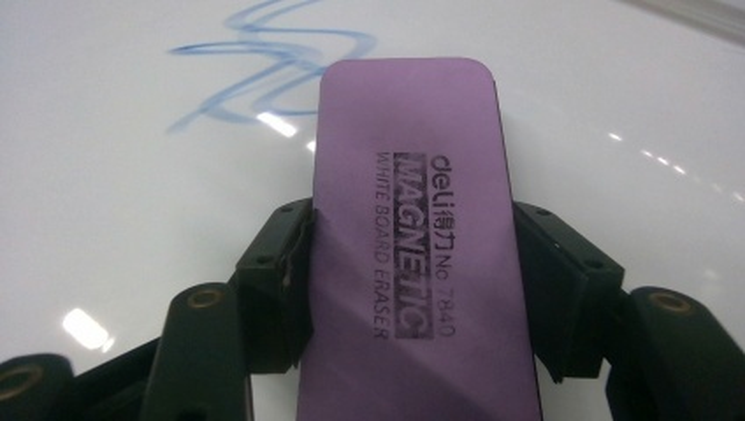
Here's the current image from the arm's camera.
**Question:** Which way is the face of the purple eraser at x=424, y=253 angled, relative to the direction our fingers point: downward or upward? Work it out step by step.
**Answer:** Normal (right, down, forward): (-0.05, -0.36, -0.93)
Fingers: (-0.01, -0.31, 0.95)
Result: Up.

